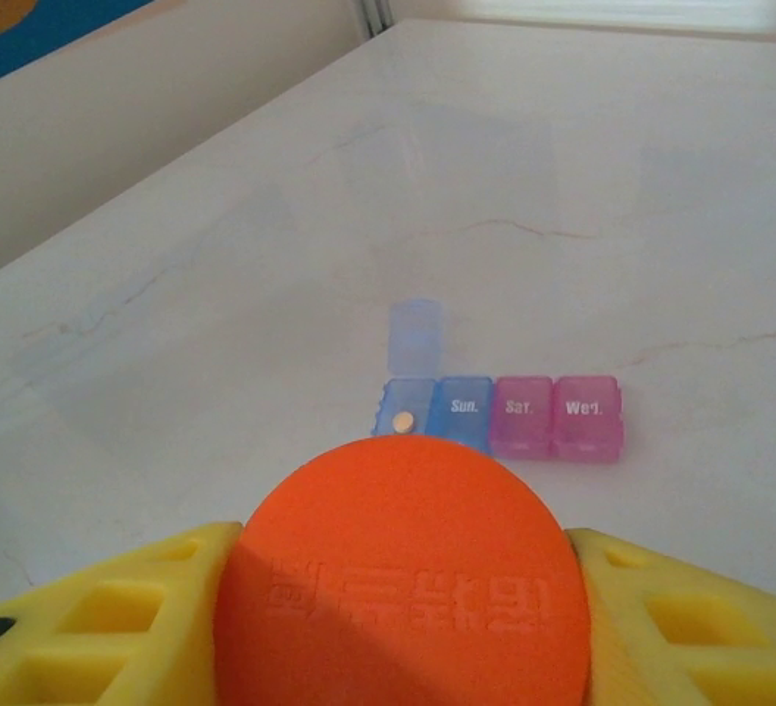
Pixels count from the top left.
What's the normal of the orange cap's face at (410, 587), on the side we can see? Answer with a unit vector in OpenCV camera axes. [-0.05, -0.53, -0.85]
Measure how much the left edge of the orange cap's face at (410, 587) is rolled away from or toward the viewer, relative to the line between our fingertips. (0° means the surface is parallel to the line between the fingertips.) away from the viewer by 2 deg
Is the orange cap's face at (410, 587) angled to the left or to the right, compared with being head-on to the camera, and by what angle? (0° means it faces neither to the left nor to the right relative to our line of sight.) to the left by 1 deg
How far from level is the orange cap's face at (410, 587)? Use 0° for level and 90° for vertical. 17 deg
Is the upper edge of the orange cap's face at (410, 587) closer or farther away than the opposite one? farther away
